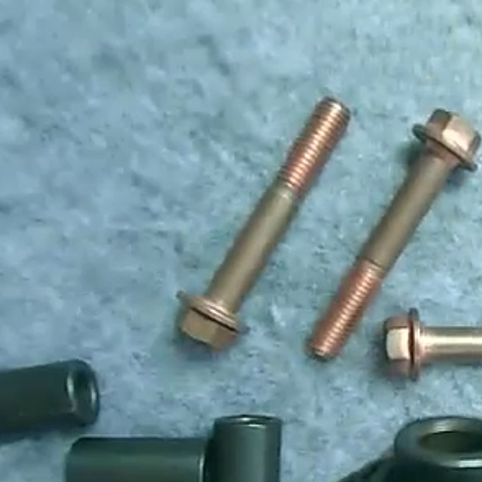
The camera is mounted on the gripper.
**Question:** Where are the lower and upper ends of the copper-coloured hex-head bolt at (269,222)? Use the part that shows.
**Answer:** (197,341) and (340,102)

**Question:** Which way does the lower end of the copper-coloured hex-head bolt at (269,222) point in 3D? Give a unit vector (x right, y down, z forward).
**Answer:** (-0.51, 0.86, -0.10)

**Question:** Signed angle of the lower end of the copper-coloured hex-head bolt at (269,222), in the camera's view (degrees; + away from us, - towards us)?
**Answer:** -8

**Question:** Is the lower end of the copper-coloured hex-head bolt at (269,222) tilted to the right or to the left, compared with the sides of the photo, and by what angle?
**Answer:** left by 31 degrees

